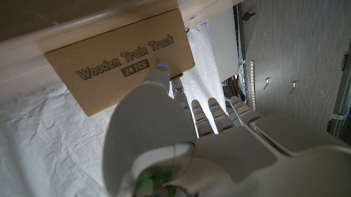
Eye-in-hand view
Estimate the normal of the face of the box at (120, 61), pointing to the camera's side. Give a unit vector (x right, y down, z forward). x=0.36, y=0.25, z=-0.90
